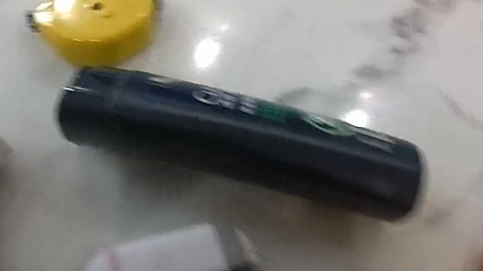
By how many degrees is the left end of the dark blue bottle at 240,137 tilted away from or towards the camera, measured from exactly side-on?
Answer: towards by 2°
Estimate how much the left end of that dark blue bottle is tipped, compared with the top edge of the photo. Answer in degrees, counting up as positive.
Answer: 14
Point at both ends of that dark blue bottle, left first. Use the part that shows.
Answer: 59,97 and 419,189
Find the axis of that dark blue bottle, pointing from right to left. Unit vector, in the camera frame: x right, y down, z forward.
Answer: x=-0.97, y=-0.25, z=-0.02
